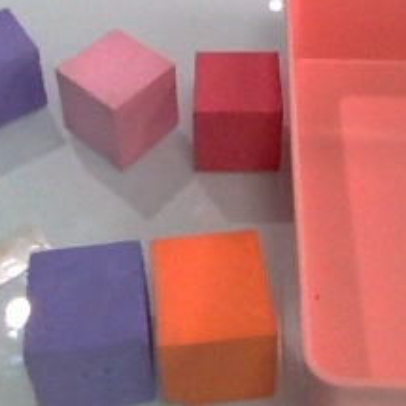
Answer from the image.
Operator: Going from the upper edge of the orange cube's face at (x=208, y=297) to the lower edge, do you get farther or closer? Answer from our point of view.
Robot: Closer
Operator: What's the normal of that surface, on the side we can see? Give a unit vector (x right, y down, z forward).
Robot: (-0.03, -0.59, -0.81)
